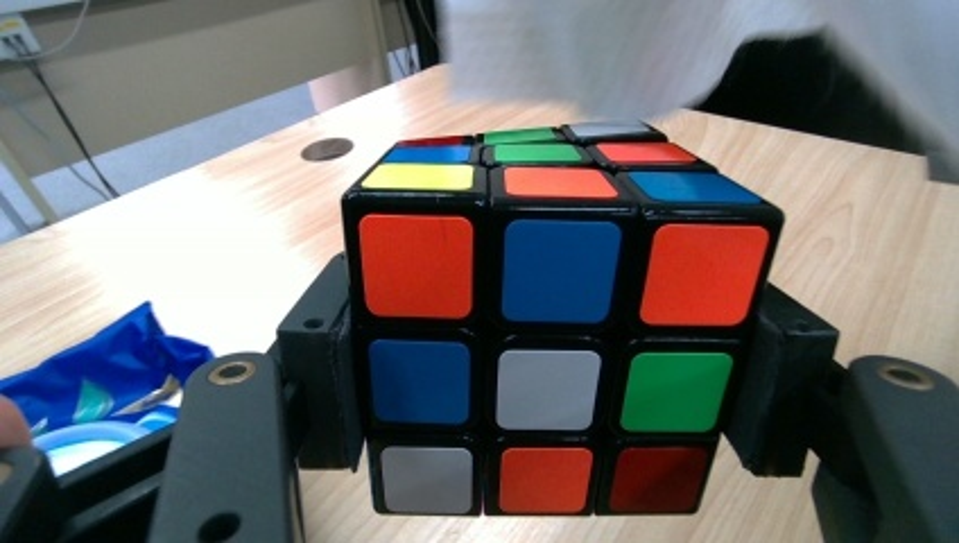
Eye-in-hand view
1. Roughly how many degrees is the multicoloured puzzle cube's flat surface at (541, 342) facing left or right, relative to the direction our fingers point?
Left by 2°.
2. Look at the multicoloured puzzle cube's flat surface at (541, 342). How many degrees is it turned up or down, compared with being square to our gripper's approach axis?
Down by 3°.
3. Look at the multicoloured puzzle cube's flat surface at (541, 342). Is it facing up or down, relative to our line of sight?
Down.
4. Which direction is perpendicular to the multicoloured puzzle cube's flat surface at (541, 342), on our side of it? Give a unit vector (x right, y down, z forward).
(-0.03, 0.35, -0.94)
